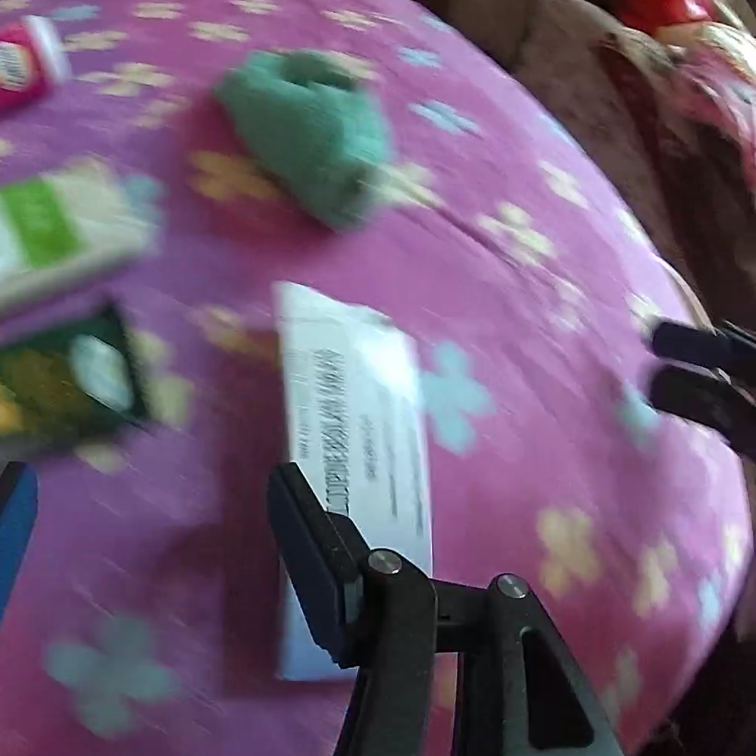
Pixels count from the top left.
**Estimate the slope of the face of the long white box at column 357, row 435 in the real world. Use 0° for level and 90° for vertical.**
4 degrees

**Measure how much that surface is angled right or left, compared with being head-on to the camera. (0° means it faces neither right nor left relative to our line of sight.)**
right by 24 degrees

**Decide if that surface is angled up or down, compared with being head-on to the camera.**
up

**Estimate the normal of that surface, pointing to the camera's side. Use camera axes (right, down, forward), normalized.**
x=0.43, y=-0.36, z=-0.83

